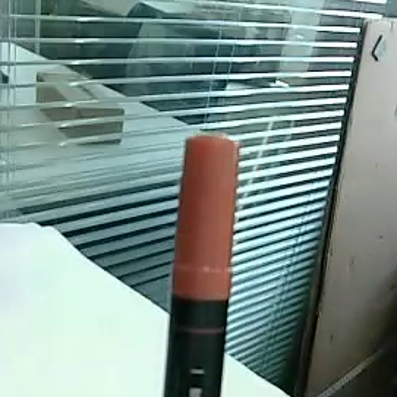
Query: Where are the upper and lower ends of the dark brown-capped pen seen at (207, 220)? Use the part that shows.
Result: (215, 135) and (199, 300)
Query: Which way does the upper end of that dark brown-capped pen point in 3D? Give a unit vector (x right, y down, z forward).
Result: [0.10, -0.99, 0.08]
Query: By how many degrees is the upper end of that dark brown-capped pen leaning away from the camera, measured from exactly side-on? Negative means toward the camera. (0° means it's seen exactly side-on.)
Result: 3
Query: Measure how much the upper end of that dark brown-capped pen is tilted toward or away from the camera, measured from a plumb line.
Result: 27 degrees away
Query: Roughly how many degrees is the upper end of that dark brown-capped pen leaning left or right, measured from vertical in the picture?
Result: 5 degrees right
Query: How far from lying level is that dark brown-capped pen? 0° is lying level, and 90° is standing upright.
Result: 62 degrees
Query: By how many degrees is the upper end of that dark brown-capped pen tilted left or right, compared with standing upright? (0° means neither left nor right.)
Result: 5 degrees left
